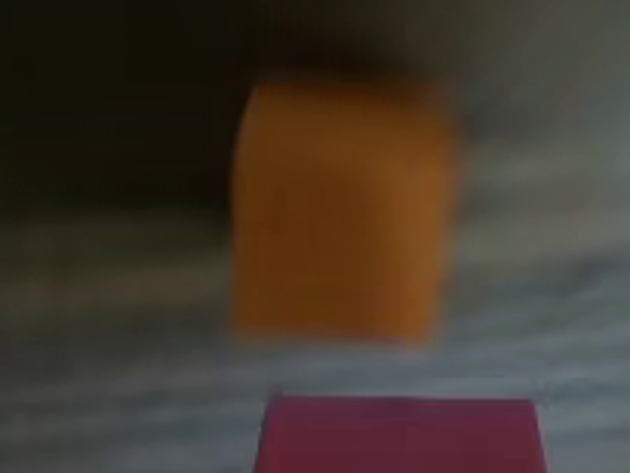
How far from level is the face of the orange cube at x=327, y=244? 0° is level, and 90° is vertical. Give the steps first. Normal (right, down, forward): [-0.07, 0.28, -0.96]
Up: [0.00, 0.37, -0.93]
Result: 7 deg
